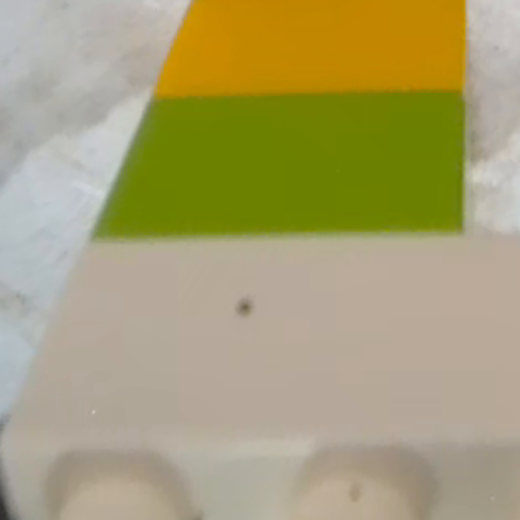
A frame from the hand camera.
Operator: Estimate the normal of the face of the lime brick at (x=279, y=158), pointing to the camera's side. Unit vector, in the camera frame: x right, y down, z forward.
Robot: (-0.08, -0.69, -0.72)
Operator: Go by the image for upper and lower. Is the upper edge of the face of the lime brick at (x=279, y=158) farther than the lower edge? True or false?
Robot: True.
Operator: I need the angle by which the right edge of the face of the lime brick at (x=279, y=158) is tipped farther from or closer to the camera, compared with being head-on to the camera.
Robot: 6 degrees closer.
